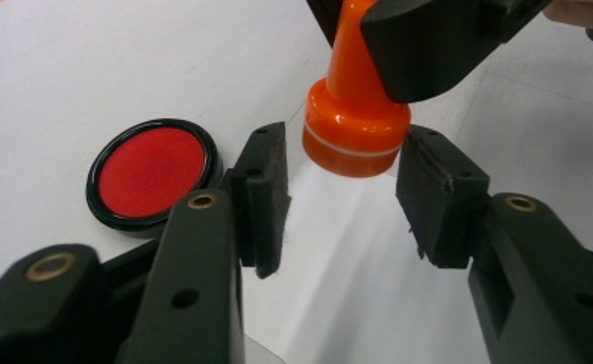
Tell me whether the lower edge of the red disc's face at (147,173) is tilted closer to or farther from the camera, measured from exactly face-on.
Closer to the camera
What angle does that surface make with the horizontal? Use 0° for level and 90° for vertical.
0°
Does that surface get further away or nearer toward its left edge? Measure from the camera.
Further away
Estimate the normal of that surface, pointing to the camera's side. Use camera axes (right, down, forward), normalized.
x=-0.11, y=-0.50, z=-0.86
